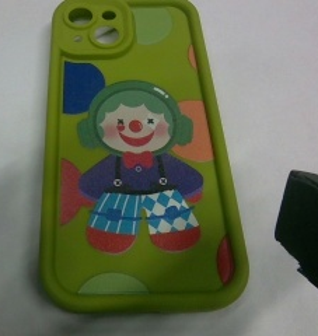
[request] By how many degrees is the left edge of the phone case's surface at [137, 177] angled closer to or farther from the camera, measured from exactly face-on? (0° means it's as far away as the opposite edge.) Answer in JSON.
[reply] {"direction": "closer", "degrees": 7}
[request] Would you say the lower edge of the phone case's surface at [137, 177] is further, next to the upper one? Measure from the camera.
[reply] Nope
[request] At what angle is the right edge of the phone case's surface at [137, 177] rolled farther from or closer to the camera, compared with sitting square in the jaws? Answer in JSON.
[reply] {"direction": "none", "degrees": 0}
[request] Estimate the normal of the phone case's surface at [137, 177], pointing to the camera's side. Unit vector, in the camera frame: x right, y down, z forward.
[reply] x=0.18, y=-0.37, z=-0.91
